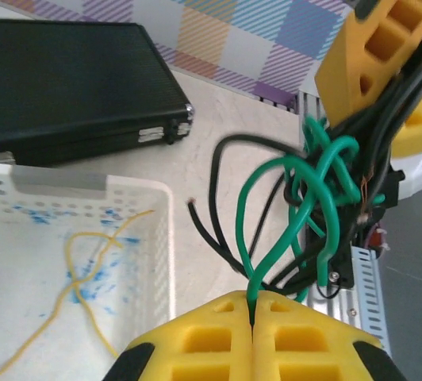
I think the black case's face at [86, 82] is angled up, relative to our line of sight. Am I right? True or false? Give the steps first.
Normal (right, down, forward): [0.25, -0.53, -0.81]
Result: true
